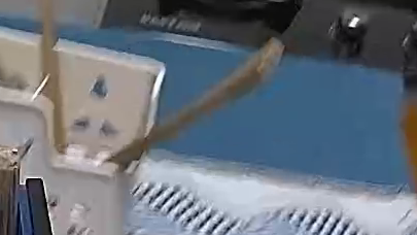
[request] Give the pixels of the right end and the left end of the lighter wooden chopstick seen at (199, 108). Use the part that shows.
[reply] (286, 50) and (110, 164)
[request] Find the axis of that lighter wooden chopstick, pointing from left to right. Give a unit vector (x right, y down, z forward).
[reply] (0.62, -0.38, -0.69)
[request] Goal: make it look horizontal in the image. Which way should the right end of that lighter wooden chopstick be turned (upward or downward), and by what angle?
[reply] turn it 33° down
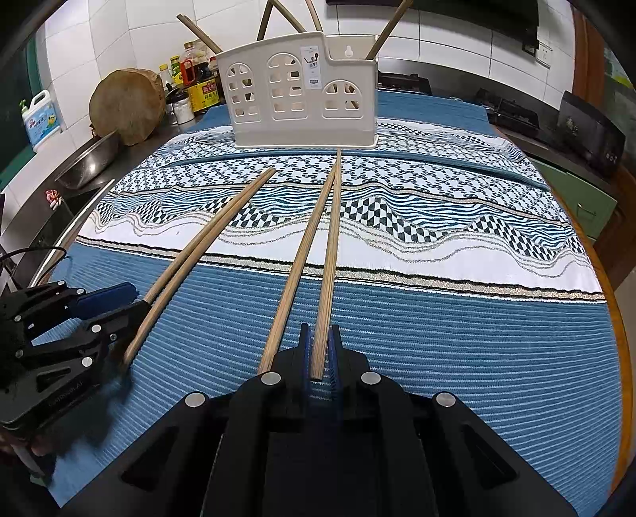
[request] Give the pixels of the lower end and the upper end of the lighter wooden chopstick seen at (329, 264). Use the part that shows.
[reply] (316, 379) and (341, 149)
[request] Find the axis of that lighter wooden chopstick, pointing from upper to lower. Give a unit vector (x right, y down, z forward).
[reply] (-0.11, 0.75, -0.65)
